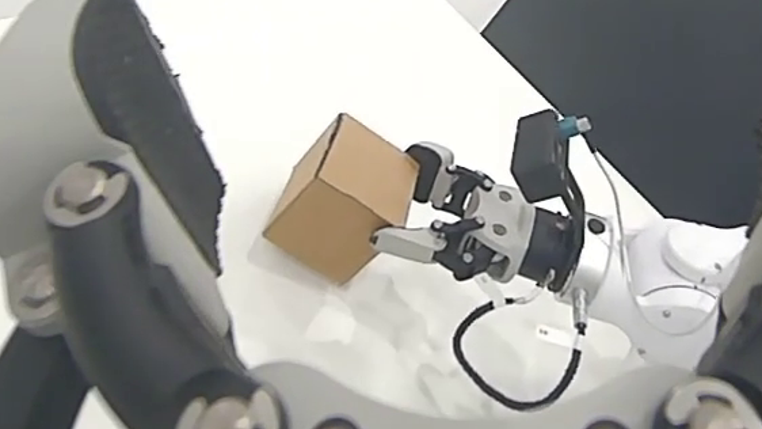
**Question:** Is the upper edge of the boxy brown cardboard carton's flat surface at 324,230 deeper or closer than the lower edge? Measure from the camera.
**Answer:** closer

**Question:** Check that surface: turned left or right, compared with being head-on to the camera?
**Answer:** left

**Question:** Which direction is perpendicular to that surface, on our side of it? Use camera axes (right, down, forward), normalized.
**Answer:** [-0.24, 0.71, -0.66]

